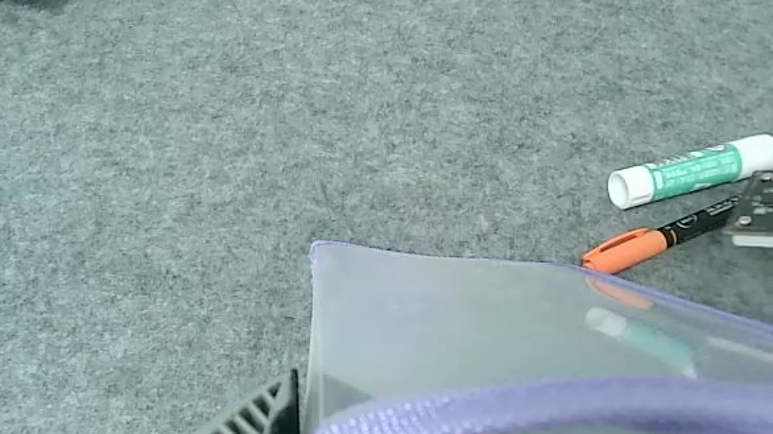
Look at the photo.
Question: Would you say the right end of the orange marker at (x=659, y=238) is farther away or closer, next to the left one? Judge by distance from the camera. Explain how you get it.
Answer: Ends: right (x=743, y=205); left (x=583, y=267)
Axis, left to right (right, down, forward): [0.92, -0.33, 0.20]
Result: farther away

